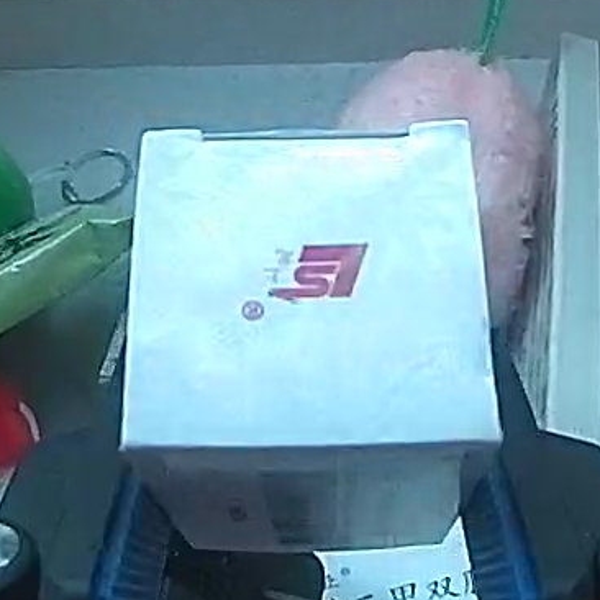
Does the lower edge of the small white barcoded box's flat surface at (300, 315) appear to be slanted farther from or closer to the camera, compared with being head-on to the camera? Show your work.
Normal (right, down, forward): (-0.06, -0.37, -0.93)
Result: Closer to the camera

